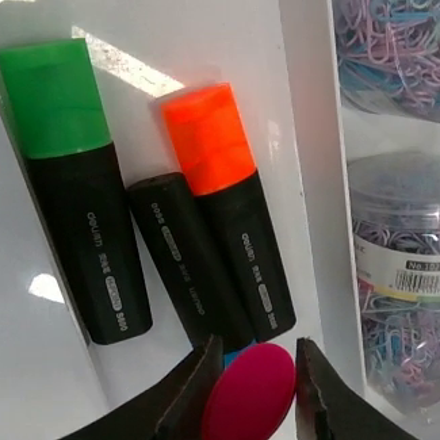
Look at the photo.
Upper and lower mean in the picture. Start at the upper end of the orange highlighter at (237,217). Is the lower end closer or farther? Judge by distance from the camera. Farther.
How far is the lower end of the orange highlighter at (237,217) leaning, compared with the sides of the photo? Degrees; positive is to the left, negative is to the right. -21
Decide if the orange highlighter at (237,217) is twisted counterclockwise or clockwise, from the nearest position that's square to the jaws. CCW.
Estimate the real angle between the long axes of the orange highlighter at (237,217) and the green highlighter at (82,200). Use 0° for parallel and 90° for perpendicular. 13°.
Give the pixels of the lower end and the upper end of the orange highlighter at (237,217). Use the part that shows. (281,335) and (189,92)
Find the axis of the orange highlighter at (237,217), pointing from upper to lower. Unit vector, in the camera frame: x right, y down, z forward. [0.35, 0.90, 0.26]
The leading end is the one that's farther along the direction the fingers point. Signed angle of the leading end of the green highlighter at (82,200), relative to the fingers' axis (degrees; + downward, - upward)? -68
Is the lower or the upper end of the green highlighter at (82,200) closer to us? Upper.
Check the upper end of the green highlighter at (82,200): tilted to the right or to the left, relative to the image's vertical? Left.
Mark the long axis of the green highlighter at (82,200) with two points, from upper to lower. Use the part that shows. (39,43) and (120,341)
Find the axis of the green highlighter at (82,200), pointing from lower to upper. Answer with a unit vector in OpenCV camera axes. [-0.13, -0.93, -0.34]
